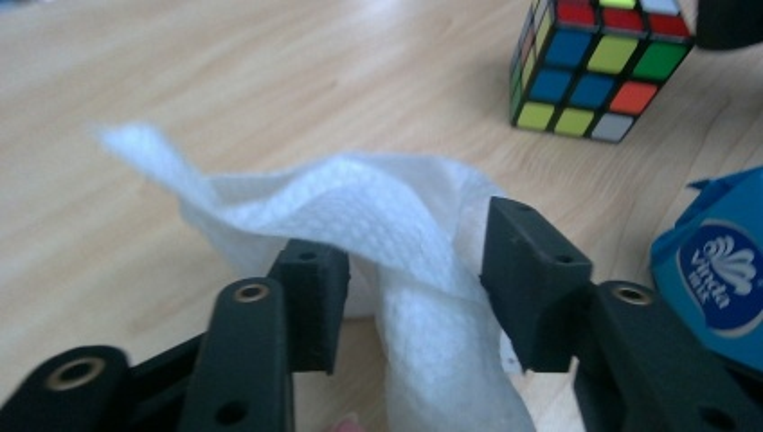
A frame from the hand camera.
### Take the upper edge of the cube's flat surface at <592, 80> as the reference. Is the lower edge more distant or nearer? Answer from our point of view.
more distant

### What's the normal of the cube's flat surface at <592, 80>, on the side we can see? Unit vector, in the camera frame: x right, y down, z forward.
(-0.17, 0.80, -0.57)

